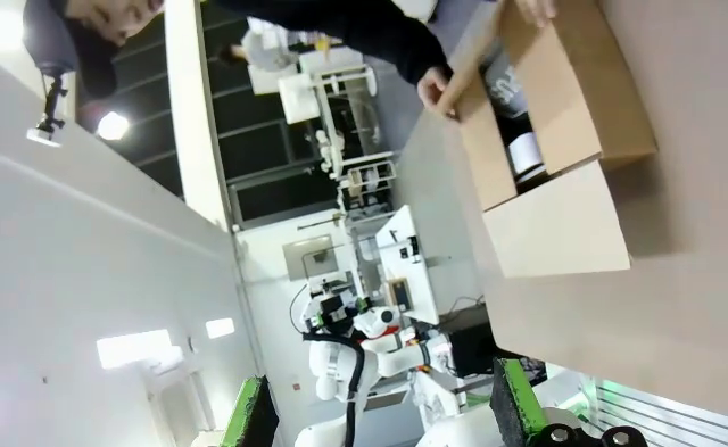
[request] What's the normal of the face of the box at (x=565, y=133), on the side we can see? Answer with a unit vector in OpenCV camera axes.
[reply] (-0.95, 0.26, -0.14)
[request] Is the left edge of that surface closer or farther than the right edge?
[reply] farther
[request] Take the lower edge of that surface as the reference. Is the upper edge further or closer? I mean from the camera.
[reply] closer
